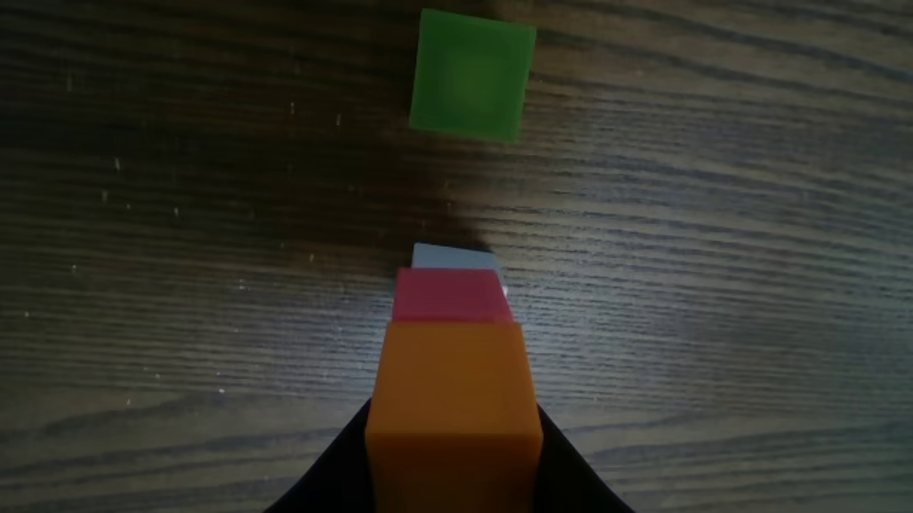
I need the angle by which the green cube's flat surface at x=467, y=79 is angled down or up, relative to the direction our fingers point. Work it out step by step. Normal (right, down, forward): (0.07, 0.34, -0.94)
Fingers: (0.04, -0.45, 0.89)
Result: 6 deg up.
